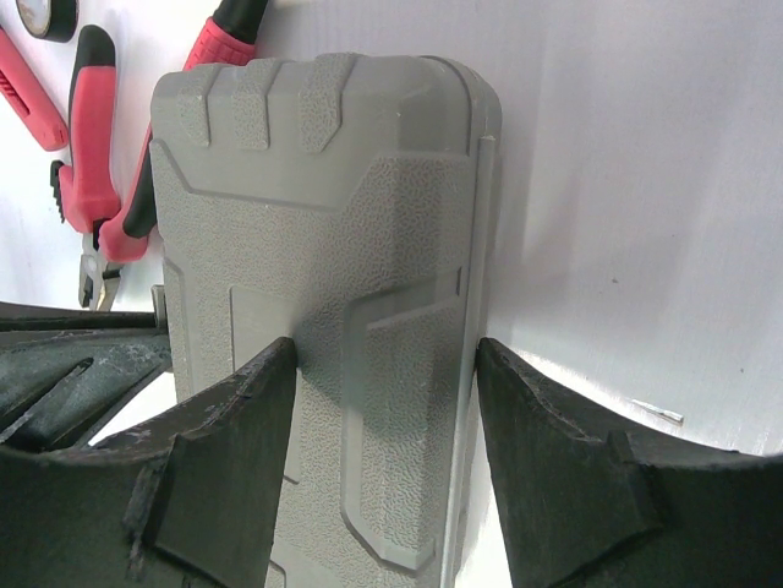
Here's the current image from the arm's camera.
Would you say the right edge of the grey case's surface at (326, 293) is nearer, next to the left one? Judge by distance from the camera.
yes
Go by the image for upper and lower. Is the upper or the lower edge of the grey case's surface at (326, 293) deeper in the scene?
the lower edge
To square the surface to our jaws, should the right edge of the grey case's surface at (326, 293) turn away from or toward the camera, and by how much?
turn it 34° away from the camera
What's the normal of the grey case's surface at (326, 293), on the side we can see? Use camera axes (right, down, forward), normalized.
[-0.56, 0.23, -0.80]
